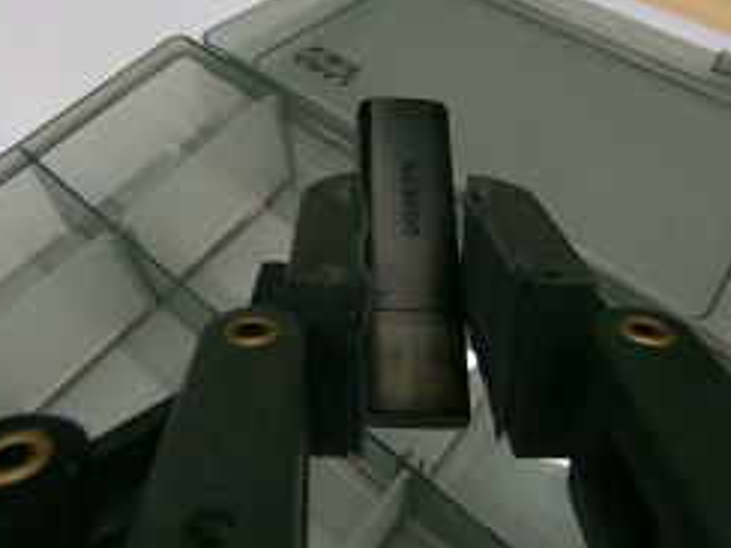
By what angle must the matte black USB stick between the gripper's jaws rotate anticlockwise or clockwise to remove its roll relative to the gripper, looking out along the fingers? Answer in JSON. {"turn": "clockwise", "degrees": 3}
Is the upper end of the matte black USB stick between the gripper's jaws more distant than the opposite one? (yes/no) Yes
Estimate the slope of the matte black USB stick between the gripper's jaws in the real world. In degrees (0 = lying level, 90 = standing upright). 12 deg
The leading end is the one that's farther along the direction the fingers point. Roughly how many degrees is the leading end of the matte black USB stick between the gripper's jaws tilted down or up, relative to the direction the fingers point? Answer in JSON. {"direction": "up", "degrees": 46}
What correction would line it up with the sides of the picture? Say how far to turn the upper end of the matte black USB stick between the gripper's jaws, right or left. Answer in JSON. {"turn": "right", "degrees": 5}
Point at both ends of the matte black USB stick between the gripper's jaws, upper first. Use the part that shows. (400, 97) and (427, 426)
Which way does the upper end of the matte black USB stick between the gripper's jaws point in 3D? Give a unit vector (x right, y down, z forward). (-0.05, -0.95, 0.32)
